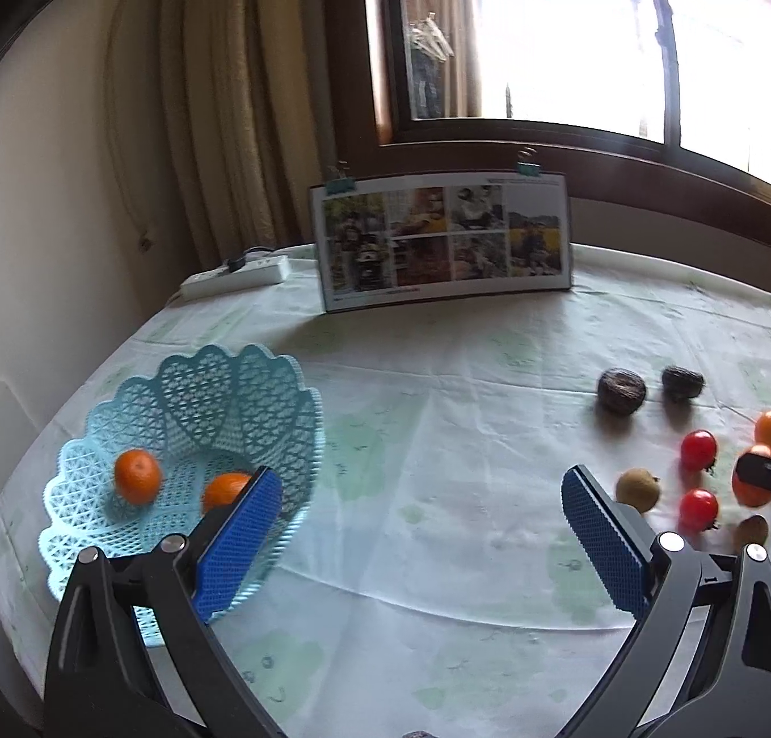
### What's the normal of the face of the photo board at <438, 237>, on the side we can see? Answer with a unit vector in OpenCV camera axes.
x=-0.01, y=0.33, z=-0.94

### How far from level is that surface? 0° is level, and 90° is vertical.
72 degrees

